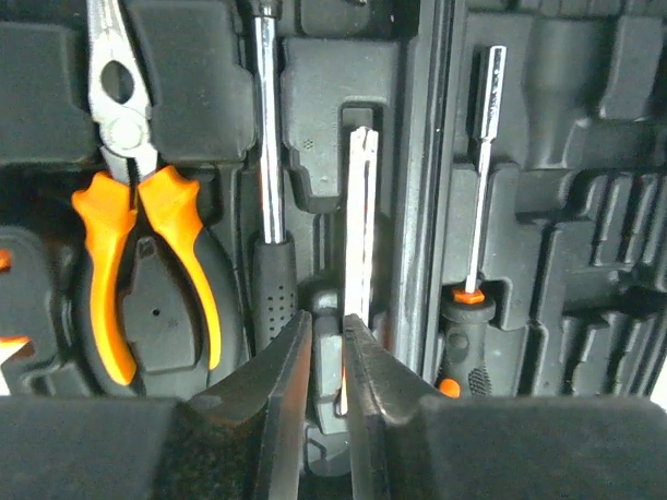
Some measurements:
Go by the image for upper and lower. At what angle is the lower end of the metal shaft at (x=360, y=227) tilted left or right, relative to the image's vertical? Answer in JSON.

{"direction": "left", "degrees": 3}

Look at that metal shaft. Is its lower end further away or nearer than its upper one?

further away

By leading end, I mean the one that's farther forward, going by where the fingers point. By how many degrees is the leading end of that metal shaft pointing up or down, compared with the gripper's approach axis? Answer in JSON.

{"direction": "up", "degrees": 54}

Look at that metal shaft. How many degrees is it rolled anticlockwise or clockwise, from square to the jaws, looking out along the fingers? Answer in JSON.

{"direction": "clockwise", "degrees": 2}

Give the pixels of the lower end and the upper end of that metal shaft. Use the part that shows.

(x=355, y=324) and (x=364, y=127)

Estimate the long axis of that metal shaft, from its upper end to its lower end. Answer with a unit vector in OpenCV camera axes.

[-0.03, 0.98, 0.20]

